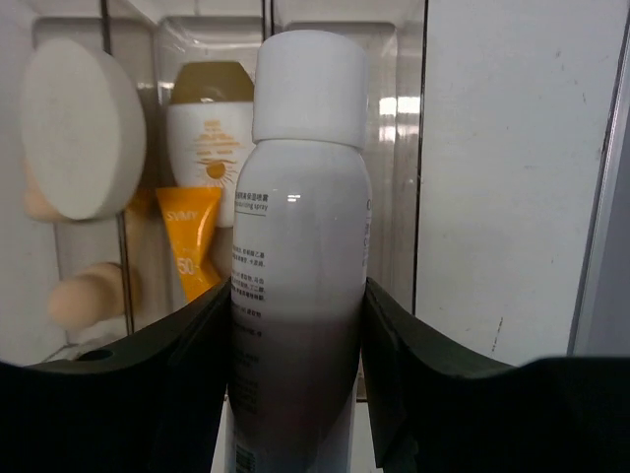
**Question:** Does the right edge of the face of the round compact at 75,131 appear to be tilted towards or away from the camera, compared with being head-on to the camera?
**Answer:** towards

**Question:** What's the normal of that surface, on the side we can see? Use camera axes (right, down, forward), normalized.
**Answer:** (-0.45, 0.20, -0.87)

